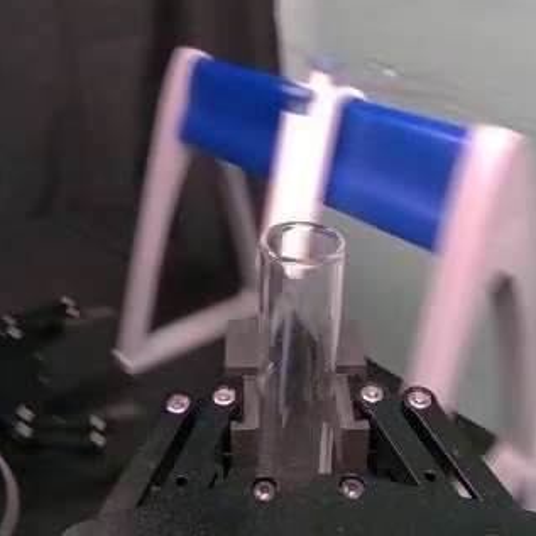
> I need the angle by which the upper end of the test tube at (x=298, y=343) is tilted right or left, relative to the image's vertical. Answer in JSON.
{"direction": "right", "degrees": 1}
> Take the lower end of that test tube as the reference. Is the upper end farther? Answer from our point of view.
No
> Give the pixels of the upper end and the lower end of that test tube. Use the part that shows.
(x=301, y=222) and (x=295, y=477)
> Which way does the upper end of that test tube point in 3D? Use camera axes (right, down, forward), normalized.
[0.02, -0.96, -0.30]
